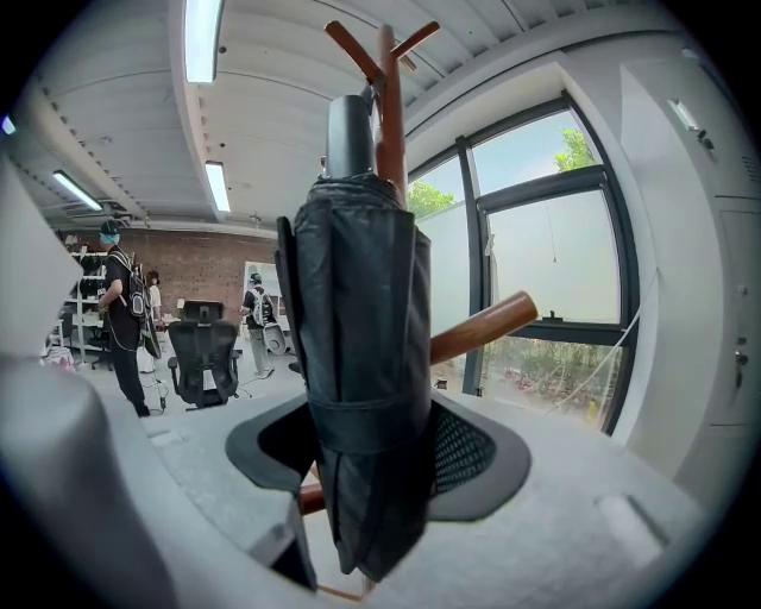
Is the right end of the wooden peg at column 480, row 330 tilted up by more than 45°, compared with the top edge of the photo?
No
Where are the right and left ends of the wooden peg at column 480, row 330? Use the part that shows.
column 533, row 301 and column 428, row 354
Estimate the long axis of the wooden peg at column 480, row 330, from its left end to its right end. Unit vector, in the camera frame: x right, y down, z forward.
(0.72, -0.49, -0.49)
